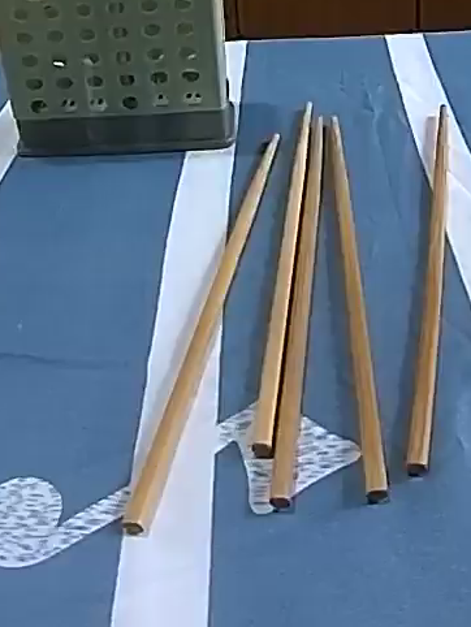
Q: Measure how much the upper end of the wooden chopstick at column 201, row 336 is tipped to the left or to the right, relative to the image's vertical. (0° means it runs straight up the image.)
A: 20° right
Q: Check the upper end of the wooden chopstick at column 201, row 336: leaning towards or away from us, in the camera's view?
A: away
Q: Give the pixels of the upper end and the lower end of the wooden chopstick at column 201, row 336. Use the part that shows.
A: column 273, row 134 and column 129, row 535
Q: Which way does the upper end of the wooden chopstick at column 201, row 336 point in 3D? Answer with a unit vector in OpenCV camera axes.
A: x=0.21, y=-0.67, z=0.71
